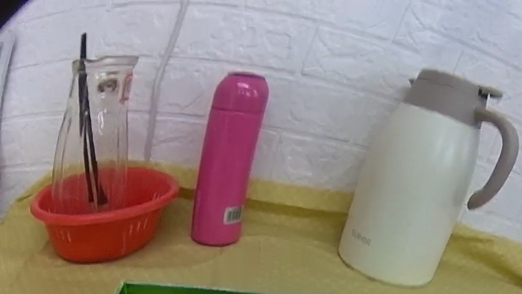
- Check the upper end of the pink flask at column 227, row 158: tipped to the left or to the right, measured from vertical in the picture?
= right
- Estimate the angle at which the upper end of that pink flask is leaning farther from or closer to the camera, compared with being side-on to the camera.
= closer by 11°
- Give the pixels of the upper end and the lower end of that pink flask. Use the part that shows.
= column 250, row 72 and column 212, row 246
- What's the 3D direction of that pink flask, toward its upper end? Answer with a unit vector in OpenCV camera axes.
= x=0.20, y=-0.97, z=-0.14
